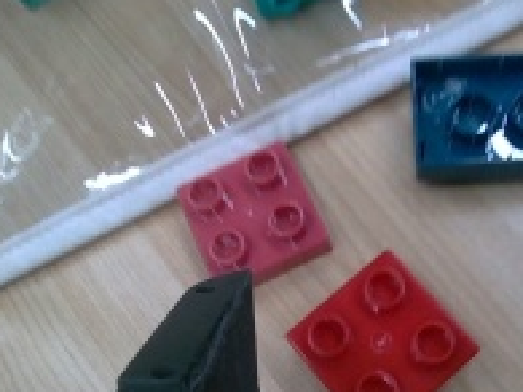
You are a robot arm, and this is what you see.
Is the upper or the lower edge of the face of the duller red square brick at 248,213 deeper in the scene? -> upper
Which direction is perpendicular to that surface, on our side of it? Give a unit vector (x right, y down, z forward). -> x=-0.16, y=-0.37, z=-0.91
